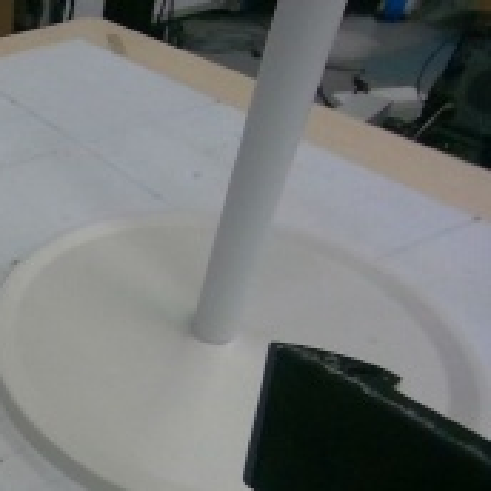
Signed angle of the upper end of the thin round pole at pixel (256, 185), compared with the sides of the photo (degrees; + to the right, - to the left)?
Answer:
18
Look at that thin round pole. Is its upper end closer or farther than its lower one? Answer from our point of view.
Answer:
closer
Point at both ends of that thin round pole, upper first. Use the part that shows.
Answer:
(316, 0) and (205, 341)
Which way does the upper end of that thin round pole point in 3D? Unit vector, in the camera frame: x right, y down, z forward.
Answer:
(0.22, -0.83, -0.51)
